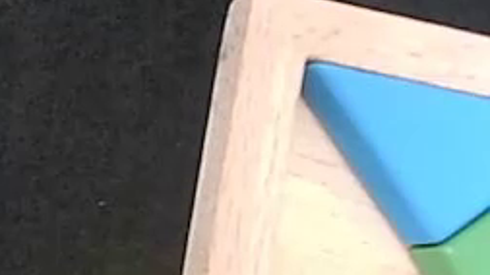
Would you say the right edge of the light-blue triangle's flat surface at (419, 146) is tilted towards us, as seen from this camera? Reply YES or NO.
NO

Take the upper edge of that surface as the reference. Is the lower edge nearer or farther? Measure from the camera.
Nearer.

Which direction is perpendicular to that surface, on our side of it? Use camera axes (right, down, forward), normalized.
[0.42, -0.17, -0.89]

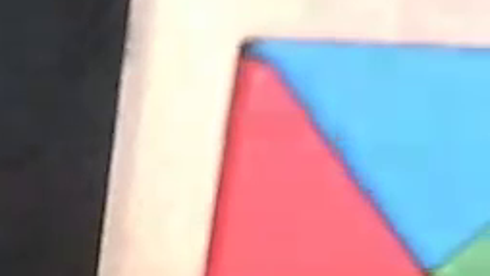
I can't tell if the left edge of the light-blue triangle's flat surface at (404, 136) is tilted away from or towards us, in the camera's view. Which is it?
Towards.

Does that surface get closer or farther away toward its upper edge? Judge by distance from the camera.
Closer.

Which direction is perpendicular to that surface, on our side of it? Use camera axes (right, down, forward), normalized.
[0.30, 0.14, -0.94]

